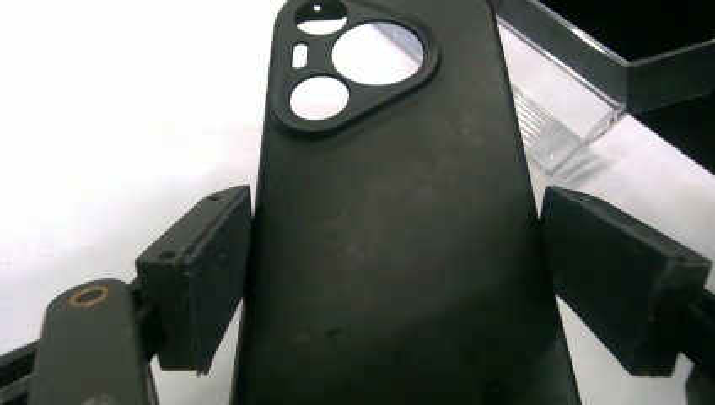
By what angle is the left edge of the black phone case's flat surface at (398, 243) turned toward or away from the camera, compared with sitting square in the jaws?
3 degrees away

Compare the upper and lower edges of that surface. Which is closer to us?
lower

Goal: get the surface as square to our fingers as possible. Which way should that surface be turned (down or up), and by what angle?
turn it 40 degrees down

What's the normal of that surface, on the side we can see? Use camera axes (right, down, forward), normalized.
x=-0.06, y=-0.37, z=-0.93

